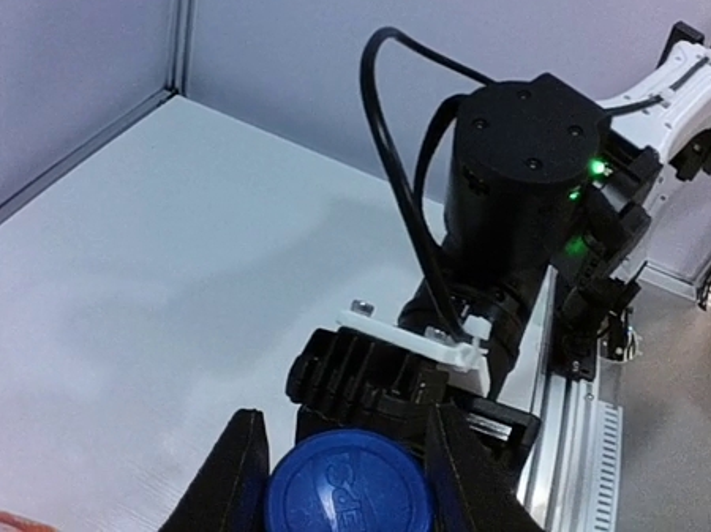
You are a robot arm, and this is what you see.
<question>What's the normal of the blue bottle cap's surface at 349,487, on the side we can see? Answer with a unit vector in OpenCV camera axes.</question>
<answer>x=0.07, y=-0.54, z=-0.84</answer>
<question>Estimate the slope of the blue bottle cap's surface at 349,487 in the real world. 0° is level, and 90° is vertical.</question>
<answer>12°</answer>
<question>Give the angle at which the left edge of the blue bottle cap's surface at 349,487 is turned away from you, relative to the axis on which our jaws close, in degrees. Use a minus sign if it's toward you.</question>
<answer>-2</answer>
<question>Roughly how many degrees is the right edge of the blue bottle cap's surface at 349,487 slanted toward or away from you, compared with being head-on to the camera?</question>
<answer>4° away</answer>
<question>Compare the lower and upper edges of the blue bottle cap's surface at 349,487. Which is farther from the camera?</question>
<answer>upper</answer>
